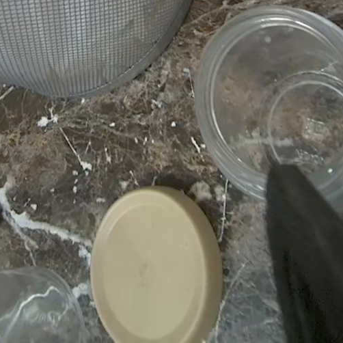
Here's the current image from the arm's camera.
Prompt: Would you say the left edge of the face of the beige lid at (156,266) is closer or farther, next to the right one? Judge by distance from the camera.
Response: Farther

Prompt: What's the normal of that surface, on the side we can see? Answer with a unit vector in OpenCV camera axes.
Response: x=-0.40, y=-0.06, z=-0.91

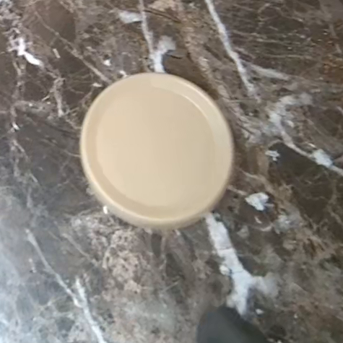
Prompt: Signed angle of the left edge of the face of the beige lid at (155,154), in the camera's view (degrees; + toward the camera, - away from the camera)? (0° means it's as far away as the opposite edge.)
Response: 1

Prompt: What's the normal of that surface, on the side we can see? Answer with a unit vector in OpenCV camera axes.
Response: x=0.05, y=-0.14, z=-0.99

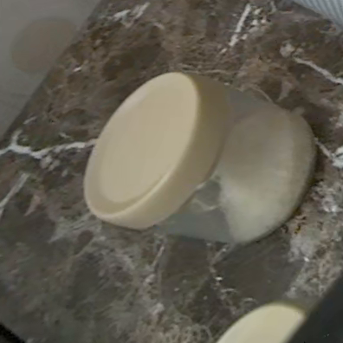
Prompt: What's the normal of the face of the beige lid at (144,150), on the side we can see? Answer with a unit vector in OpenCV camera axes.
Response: x=-0.75, y=-0.27, z=-0.61

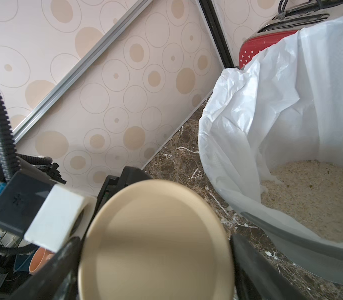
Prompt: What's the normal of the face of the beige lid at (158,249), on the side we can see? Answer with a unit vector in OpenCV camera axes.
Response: x=0.02, y=-0.35, z=-0.94

